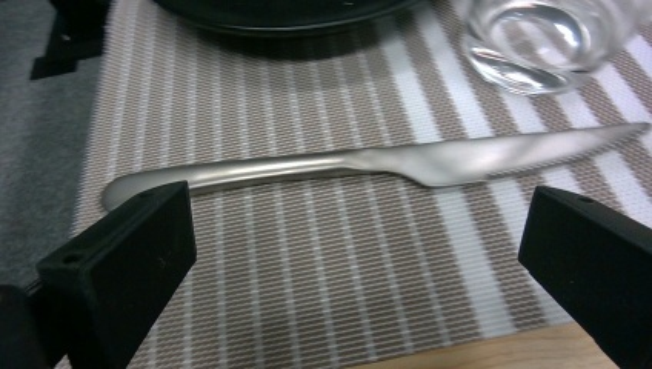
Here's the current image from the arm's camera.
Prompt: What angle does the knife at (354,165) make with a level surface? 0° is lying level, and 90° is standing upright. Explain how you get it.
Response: Ends: left (99,180); right (650,147)
Axis, right to left (right, down, forward): (-1.00, 0.06, 0.03)
Up: (-0.08, -0.43, -0.90)
Result: 1°

